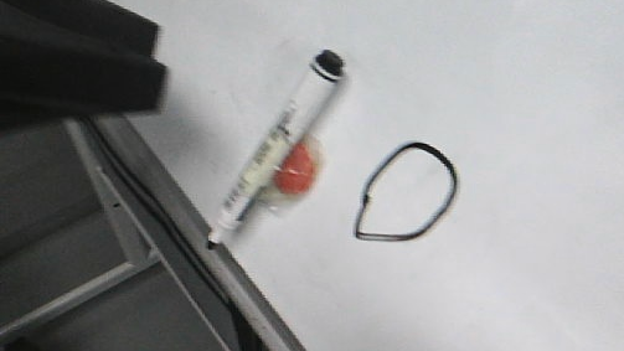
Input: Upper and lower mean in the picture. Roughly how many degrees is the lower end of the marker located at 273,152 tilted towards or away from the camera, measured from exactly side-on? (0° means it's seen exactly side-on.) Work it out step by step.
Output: Ends: lower 206,246; upper 340,57
Axis, upper to lower (right, down, forward): x=-0.54, y=0.71, z=0.46
Result: away by 29°
